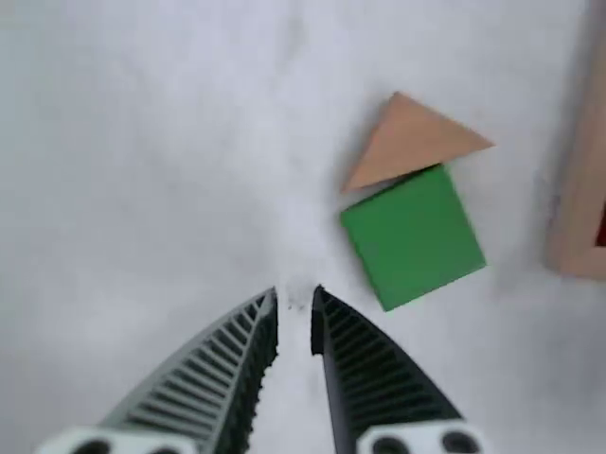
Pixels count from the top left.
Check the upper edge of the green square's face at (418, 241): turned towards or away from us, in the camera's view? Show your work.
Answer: Normal (right, down, forward): [-0.02, 0.13, -0.99]
Result: towards
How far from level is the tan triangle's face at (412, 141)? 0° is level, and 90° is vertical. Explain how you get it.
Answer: Normal (right, down, forward): [-0.03, 0.17, -0.99]
Up: [-0.06, 0.17, -0.98]
Result: 2°
